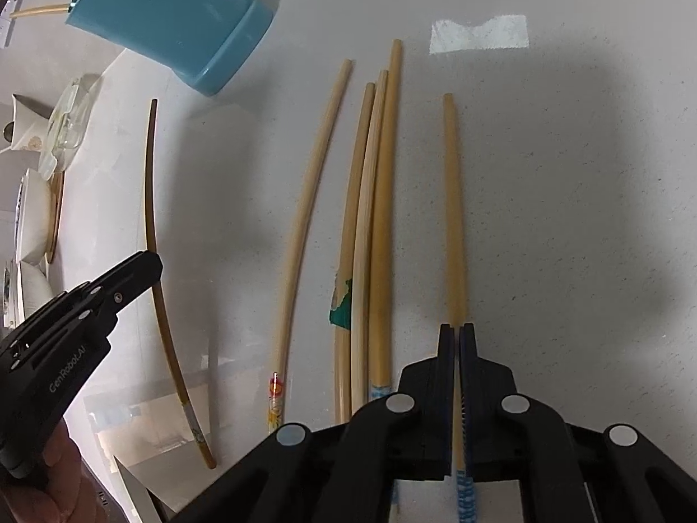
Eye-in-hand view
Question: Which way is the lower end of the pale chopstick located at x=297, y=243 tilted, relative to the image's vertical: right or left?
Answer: Left.

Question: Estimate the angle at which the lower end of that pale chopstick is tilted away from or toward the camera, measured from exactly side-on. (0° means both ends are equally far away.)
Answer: Away by 4°.

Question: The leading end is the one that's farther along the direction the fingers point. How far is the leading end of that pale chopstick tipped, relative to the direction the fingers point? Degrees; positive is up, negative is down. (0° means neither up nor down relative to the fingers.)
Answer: 74

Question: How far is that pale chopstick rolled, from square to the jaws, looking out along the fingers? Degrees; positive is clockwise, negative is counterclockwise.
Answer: 12

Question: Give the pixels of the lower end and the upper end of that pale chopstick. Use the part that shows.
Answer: x=277, y=433 and x=350, y=60

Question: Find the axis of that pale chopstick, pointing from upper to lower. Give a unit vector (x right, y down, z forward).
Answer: [-0.20, 0.98, 0.07]

